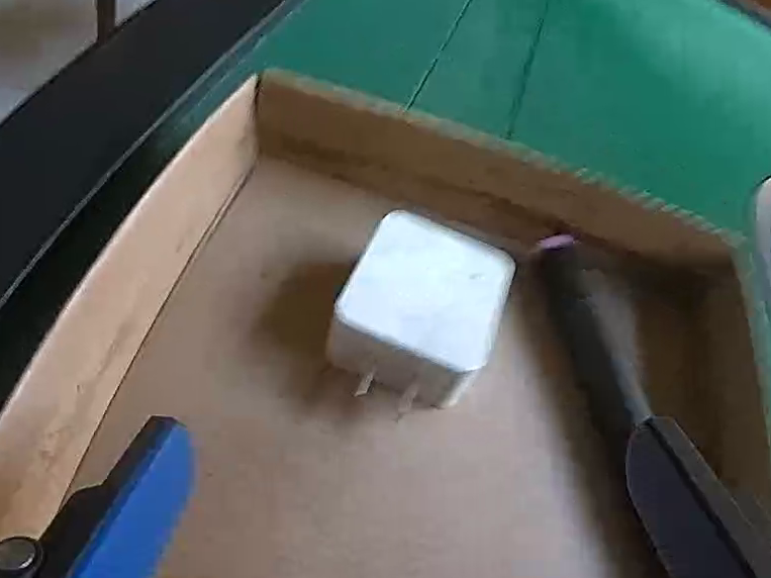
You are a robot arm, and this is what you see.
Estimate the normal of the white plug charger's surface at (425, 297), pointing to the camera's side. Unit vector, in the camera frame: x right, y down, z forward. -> [0.20, -0.56, -0.81]
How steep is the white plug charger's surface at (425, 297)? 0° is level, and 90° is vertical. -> 2 degrees.
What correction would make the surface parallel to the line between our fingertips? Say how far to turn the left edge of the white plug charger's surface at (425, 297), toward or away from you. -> Turn it 12 degrees away from me.
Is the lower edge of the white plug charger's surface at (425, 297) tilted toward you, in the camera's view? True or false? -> True.
